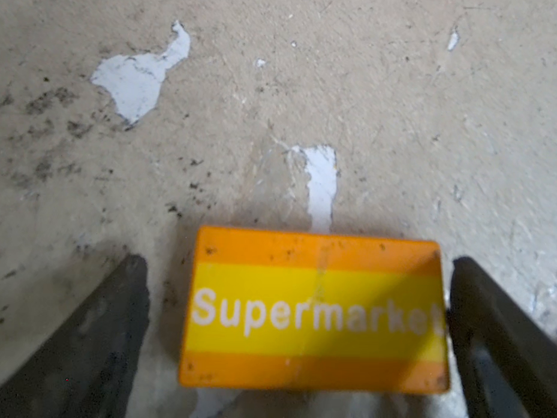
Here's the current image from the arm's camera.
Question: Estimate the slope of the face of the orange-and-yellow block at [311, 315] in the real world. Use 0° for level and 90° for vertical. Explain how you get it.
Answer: Normal (right, down, forward): (0.04, -0.09, -1.00)
Up: (0.05, -0.10, -0.99)
Result: 1 degree

